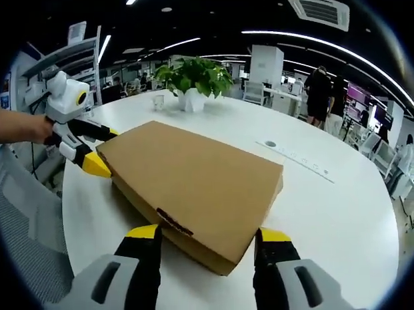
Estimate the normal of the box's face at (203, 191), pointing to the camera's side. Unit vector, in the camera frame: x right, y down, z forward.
(0.00, -0.85, -0.53)

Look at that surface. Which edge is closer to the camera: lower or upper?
lower

